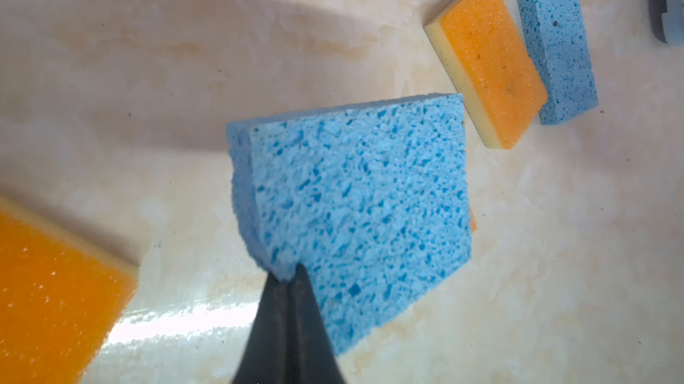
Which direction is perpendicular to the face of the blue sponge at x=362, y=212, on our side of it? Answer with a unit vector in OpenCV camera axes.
x=0.64, y=0.13, z=-0.76
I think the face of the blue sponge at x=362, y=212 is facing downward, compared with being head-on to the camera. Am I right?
yes
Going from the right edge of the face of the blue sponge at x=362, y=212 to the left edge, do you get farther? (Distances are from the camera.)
no
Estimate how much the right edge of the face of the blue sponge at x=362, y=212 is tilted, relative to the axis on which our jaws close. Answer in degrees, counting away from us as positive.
29
